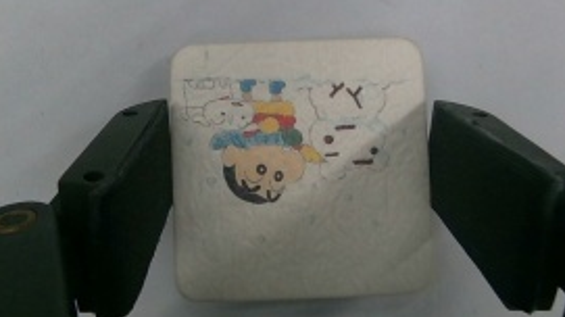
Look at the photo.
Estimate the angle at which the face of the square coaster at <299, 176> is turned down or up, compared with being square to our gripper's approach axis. 22 deg up.
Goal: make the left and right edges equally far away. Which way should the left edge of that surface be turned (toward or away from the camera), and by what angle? Turn it 4 deg away from the camera.
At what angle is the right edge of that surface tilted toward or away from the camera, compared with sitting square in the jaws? 0 deg.
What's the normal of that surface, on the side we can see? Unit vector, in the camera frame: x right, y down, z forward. (0.03, -0.01, -1.00)
